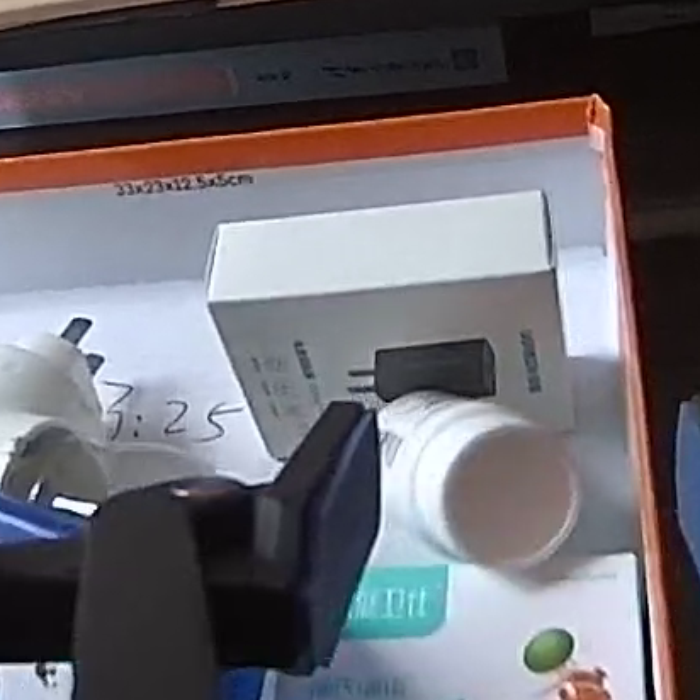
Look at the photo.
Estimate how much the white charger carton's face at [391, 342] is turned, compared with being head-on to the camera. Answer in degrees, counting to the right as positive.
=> -6
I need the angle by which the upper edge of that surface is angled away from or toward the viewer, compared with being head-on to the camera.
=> 44° toward the viewer
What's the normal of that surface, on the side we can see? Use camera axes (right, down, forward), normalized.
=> (-0.10, 0.69, -0.71)
